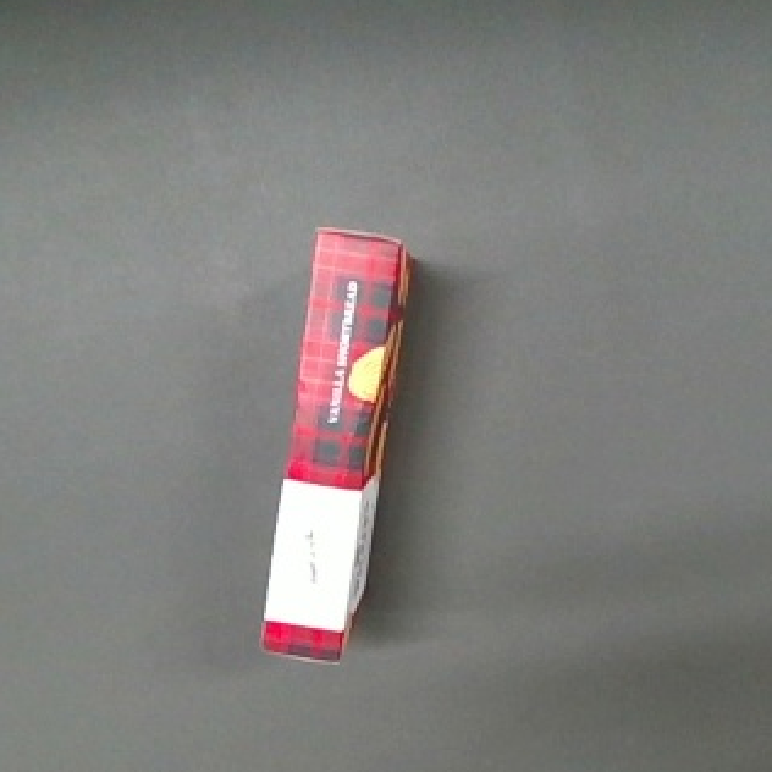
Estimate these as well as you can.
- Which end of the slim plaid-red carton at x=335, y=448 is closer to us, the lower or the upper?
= upper
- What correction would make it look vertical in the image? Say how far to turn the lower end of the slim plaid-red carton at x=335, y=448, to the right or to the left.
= turn it 8 degrees right
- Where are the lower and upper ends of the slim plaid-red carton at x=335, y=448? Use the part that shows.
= x=306, y=657 and x=366, y=234
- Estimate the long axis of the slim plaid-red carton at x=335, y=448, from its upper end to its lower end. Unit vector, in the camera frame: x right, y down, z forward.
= [-0.15, 0.98, 0.09]
